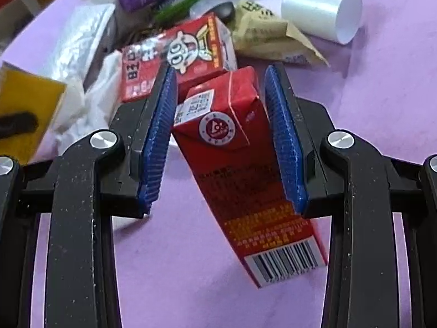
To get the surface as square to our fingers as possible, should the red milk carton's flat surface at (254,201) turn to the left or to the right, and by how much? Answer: Turn it right by 9°.
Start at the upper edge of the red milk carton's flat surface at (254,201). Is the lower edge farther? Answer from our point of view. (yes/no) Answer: Yes.
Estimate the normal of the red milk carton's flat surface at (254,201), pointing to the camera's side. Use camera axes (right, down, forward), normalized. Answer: [-0.14, 0.50, -0.86]
